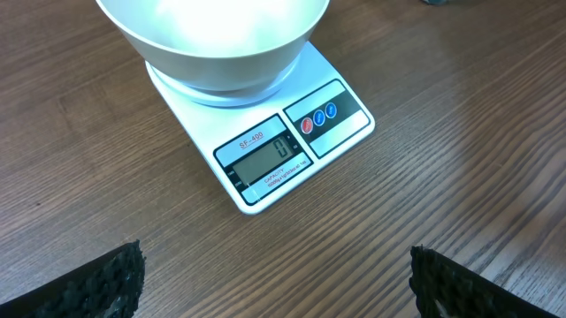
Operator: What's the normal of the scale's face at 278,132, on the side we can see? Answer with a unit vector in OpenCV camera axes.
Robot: x=0.17, y=-0.29, z=-0.94
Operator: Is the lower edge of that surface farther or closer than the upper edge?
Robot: Closer.
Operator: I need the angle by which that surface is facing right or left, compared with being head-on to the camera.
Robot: 10 degrees right.
